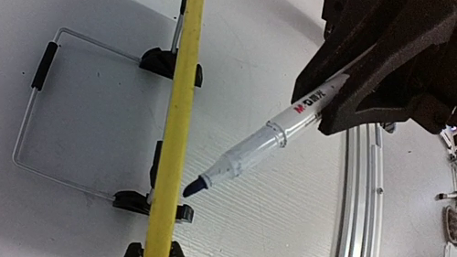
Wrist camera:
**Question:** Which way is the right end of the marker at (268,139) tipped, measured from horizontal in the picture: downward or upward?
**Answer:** Upward.

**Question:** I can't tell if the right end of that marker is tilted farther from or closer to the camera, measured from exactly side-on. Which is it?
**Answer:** Farther from the camera.

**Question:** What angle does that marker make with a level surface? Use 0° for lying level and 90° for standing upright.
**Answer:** 18 degrees.

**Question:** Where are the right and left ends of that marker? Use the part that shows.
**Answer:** (347,75) and (184,197)

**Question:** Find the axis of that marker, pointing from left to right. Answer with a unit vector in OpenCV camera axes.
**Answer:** [0.77, -0.50, 0.38]

